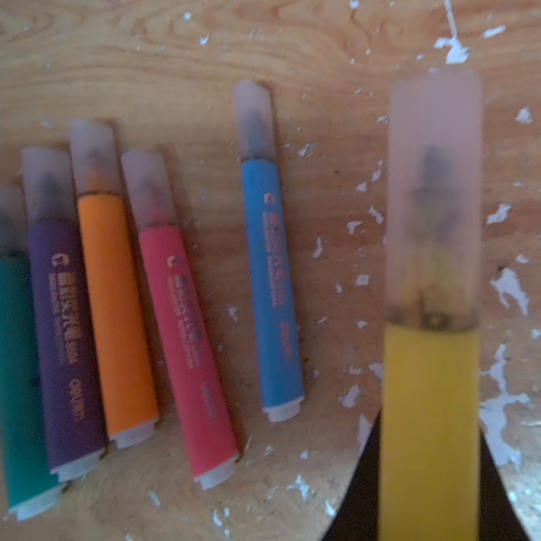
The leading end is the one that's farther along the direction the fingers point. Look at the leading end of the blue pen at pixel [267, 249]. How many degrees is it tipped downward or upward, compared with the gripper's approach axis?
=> up by 50°
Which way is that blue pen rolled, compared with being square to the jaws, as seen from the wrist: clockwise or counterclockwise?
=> CCW
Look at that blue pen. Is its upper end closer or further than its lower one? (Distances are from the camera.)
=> further
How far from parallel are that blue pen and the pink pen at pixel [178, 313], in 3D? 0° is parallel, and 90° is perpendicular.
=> 12°
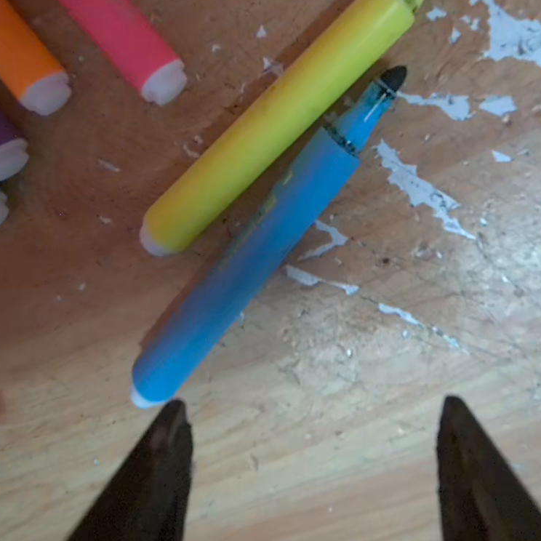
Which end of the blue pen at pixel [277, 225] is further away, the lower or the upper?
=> lower
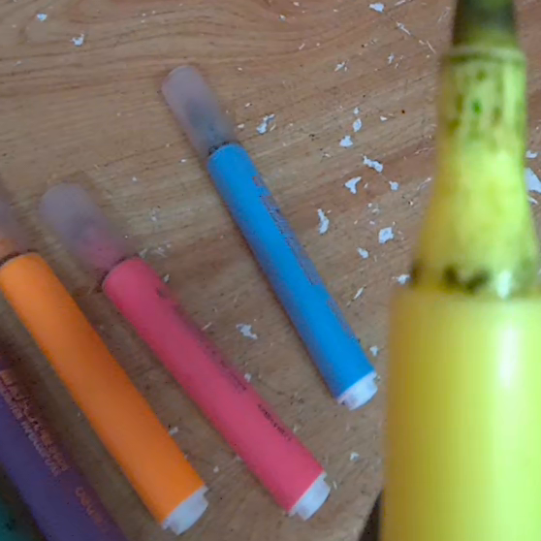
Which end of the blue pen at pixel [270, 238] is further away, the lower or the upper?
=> upper
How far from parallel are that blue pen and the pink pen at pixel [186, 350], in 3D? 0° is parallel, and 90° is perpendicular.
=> 11°
